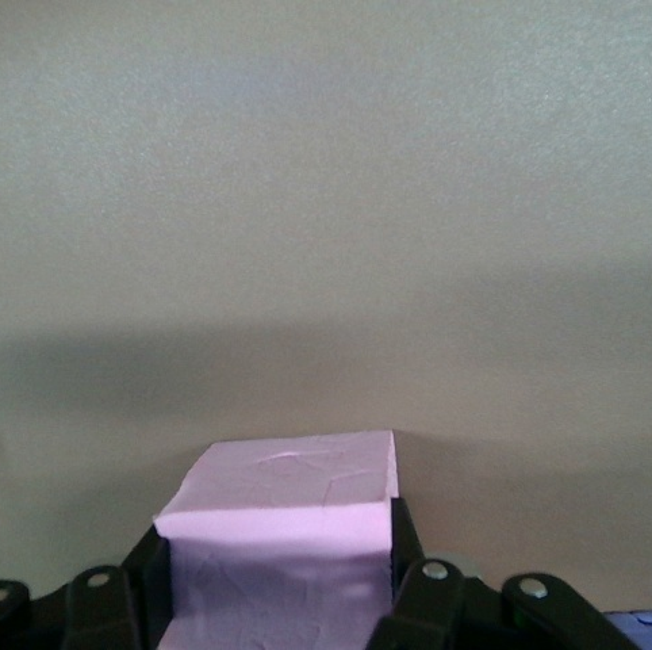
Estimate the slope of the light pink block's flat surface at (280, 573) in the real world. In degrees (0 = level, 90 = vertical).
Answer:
7 degrees
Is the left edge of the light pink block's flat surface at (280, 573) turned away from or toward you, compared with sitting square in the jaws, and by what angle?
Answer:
6 degrees away from me
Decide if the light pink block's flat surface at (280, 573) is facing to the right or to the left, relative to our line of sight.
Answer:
to the left
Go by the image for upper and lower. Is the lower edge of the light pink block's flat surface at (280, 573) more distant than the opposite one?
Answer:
yes
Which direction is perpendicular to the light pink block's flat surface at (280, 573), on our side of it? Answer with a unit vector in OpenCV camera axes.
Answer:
(-0.08, 0.08, -0.99)
